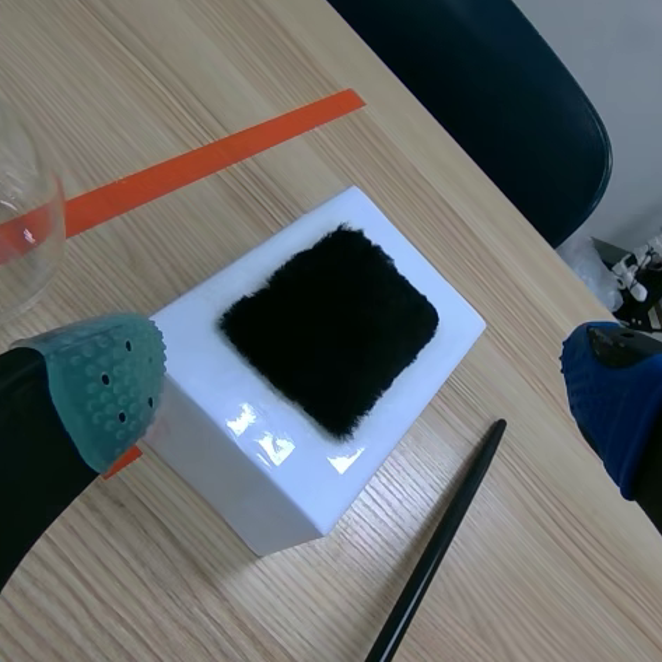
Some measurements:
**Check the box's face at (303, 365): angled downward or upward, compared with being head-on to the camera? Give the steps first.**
Normal (right, down, forward): x=0.36, y=-0.40, z=-0.84
Result: up

